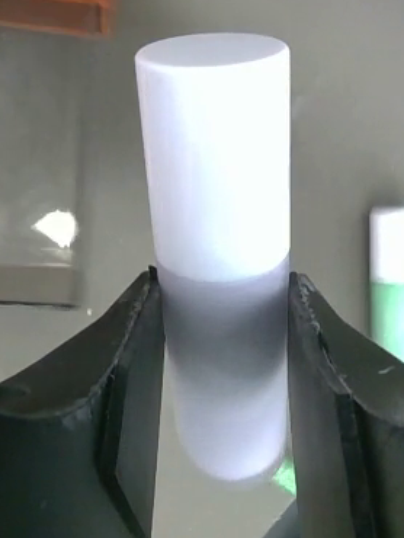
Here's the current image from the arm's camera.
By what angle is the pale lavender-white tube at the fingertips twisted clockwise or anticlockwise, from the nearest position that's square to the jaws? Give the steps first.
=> Ends: upper (210, 33); lower (235, 481)
Axis, lower to upper (right, down, forward): [-0.07, -0.85, -0.52]
Fingers: [0.03, -0.82, 0.57]
Result: 2° anticlockwise
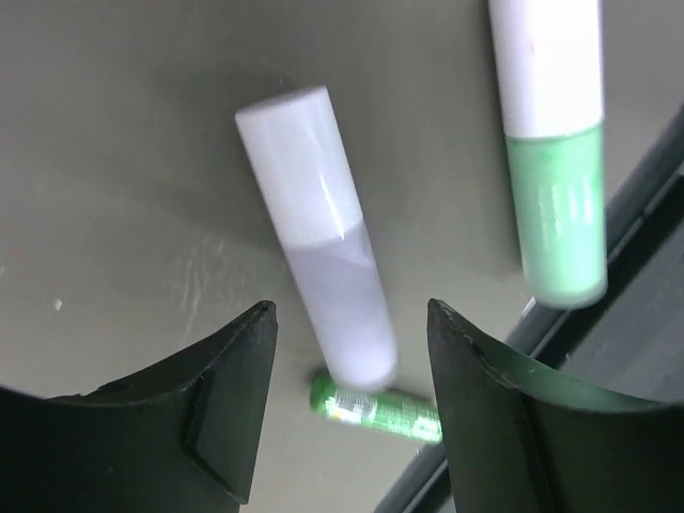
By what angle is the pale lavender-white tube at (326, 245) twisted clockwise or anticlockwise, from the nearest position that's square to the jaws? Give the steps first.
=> Ends: upper (279, 96); lower (372, 391)
Axis, lower to upper (right, down, forward): [-0.26, -0.86, -0.44]
Fingers: [0.02, -0.76, 0.65]
Result: 15° anticlockwise
